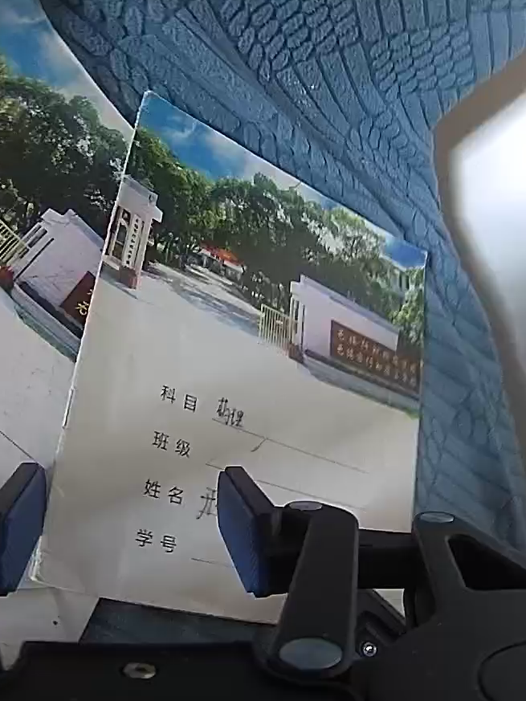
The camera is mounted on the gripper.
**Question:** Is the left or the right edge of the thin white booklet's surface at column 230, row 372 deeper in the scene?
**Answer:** The right edge

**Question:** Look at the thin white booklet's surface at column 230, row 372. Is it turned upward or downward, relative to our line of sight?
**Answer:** Upward

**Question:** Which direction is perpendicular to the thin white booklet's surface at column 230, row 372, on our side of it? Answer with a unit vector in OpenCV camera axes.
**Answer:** x=0.64, y=-0.27, z=-0.72

